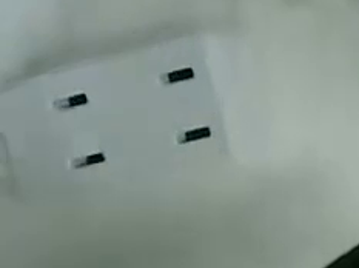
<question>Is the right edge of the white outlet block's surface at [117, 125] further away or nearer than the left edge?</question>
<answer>Nearer.</answer>
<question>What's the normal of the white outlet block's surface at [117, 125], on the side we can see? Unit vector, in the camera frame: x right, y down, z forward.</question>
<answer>x=-0.36, y=0.08, z=-0.93</answer>
